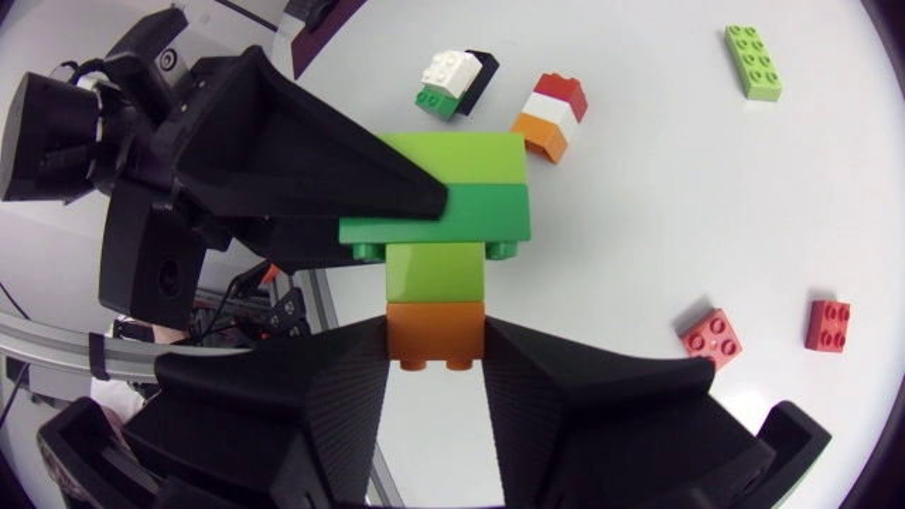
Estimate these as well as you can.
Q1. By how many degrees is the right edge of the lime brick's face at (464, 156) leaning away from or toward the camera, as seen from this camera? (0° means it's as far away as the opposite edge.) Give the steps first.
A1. Normal (right, down, forward): [0.03, -0.07, -1.00]
Result: away by 4°

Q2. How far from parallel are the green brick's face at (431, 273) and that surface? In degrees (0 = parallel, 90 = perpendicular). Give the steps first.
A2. Normal (right, down, forward): [0.01, -0.04, -1.00]
Other normal: [0.03, -0.07, -1.00]
Result: 2°

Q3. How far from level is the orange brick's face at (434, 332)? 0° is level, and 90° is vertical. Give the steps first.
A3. Normal (right, down, forward): [-0.01, 0.05, -1.00]
Up: [-0.54, -0.15, -0.83]
Result: 34°

